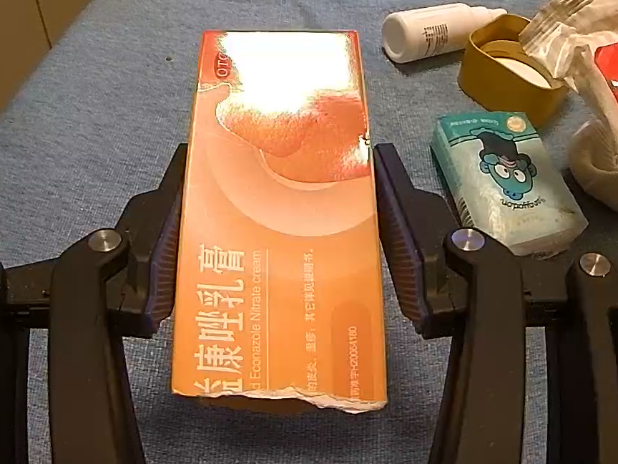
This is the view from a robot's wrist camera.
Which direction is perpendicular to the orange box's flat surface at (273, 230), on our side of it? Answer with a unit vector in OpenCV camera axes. x=0.11, y=-0.28, z=-0.95
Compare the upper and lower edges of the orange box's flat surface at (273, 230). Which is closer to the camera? Lower
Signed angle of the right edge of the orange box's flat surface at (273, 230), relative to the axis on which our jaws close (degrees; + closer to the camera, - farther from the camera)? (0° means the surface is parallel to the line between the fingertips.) -3
